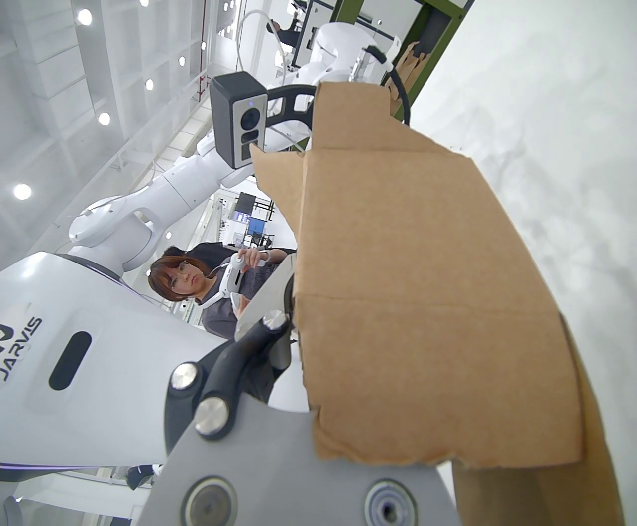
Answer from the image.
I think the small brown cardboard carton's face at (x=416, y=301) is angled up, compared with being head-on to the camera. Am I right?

Yes

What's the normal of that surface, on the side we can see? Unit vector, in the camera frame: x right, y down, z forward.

[0.06, -0.54, -0.84]

